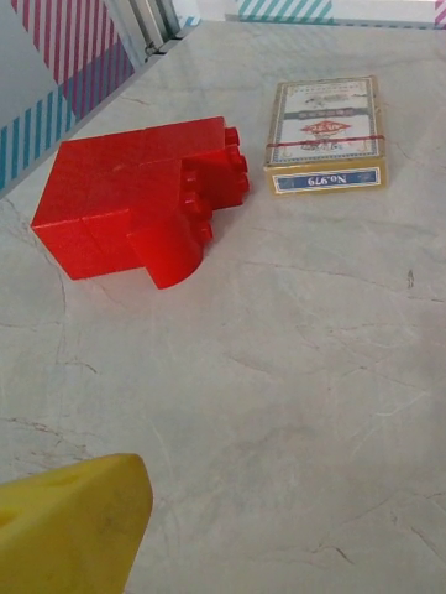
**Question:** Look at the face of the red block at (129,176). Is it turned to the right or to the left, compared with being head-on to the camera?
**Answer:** Left

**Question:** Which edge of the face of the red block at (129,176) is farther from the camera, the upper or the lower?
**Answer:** Upper

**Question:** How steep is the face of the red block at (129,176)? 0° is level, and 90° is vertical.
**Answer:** 2°

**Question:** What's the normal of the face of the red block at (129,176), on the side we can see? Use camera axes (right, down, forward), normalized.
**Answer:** x=-0.26, y=-0.63, z=-0.73

